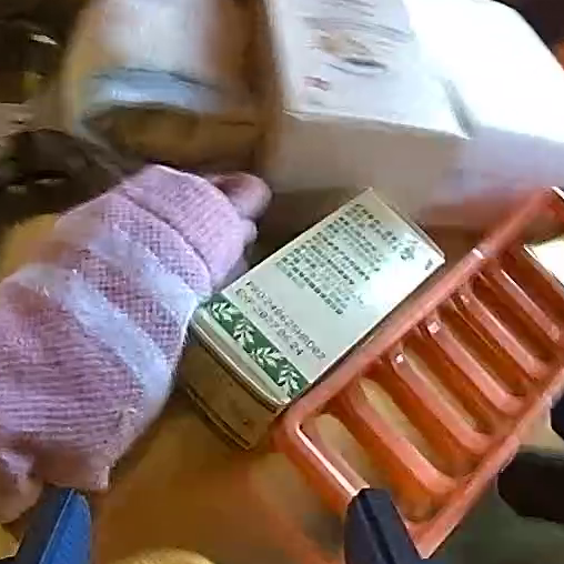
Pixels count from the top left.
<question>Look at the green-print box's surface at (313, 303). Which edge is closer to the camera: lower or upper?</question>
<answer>lower</answer>
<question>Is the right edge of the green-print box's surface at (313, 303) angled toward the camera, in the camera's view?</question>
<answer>nope</answer>
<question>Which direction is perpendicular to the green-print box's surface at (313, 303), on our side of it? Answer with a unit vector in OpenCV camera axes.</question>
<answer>[0.27, -0.52, -0.81]</answer>
